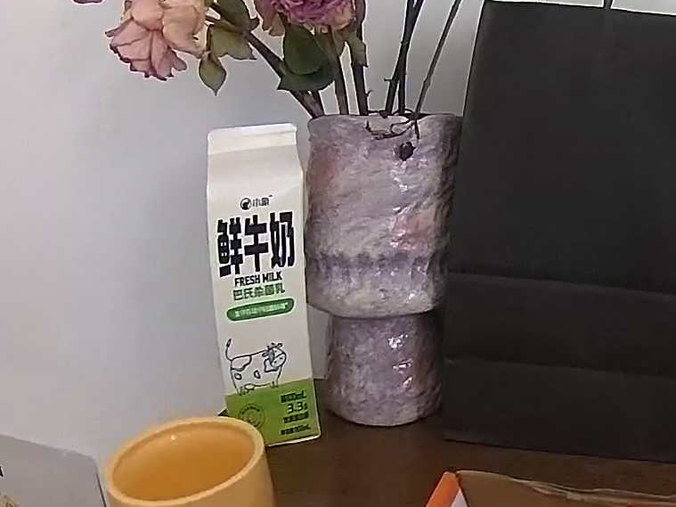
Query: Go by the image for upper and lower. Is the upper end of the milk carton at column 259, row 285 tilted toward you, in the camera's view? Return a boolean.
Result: True
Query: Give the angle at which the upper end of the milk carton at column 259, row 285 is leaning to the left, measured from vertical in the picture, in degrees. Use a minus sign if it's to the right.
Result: 3
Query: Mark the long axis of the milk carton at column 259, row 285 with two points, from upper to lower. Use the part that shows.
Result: column 259, row 124 and column 277, row 445
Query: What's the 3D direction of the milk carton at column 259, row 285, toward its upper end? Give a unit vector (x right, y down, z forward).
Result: x=-0.04, y=-0.99, z=-0.14
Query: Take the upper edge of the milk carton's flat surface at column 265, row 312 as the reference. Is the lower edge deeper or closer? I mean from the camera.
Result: Deeper.
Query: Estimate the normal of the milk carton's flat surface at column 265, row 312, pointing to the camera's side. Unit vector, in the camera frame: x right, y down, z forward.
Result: x=0.21, y=0.15, z=-0.96
